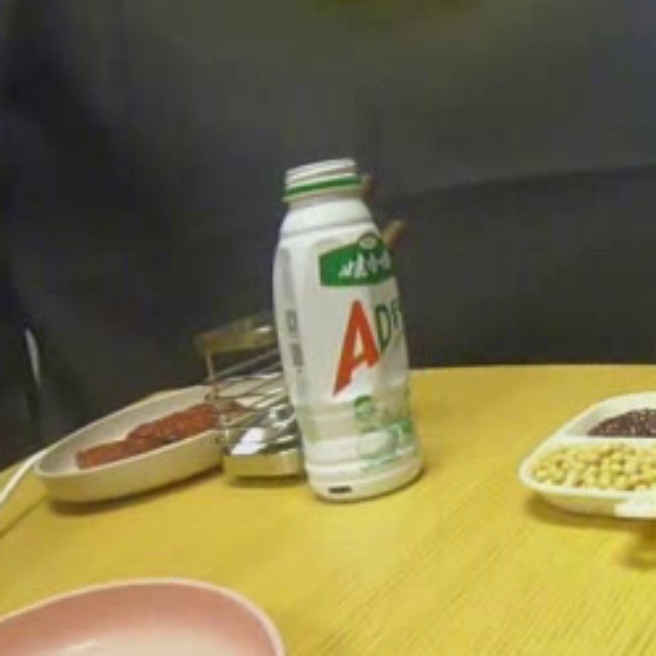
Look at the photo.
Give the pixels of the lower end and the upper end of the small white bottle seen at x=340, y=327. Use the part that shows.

x=373, y=495 and x=320, y=161

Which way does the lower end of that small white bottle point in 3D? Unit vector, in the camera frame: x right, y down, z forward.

x=0.19, y=0.98, z=0.04

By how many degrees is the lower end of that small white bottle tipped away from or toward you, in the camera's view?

3° away

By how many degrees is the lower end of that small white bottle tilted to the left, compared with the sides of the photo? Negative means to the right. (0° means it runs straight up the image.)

-9

